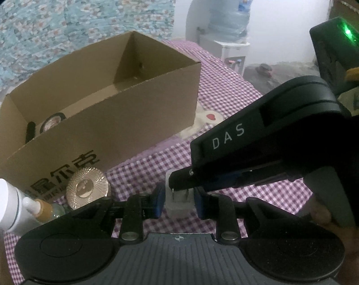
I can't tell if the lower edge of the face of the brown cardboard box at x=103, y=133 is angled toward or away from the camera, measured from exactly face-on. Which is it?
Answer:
Away
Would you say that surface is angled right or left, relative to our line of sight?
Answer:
Right
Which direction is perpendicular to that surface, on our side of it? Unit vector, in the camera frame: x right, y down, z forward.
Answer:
[0.58, 0.65, -0.50]
